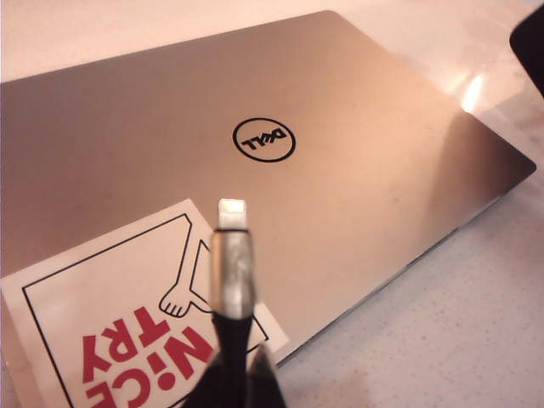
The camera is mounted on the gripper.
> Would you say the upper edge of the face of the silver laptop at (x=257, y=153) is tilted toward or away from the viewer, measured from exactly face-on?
Away
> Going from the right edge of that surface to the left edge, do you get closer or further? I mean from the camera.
Closer
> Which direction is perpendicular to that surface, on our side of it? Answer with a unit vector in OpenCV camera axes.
(0.16, -0.59, -0.79)
